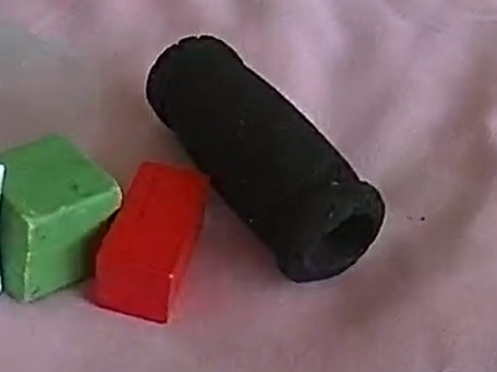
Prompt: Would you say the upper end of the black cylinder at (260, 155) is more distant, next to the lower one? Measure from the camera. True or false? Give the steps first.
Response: Ends: upper (167, 49); lower (351, 264)
Axis, lower to upper (right, down, forward): x=-0.52, y=-0.64, z=0.56
Result: True

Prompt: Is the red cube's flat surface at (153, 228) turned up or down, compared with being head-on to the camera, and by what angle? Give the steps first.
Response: Normal (right, down, forward): x=0.14, y=-0.73, z=-0.67
Result: Up by 44 degrees

